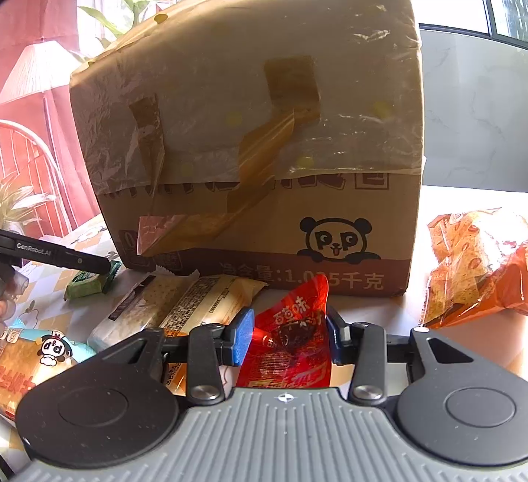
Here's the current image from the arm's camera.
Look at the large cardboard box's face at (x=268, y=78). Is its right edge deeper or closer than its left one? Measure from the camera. Closer.
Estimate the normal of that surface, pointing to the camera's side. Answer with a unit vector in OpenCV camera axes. x=-0.34, y=0.53, z=-0.78
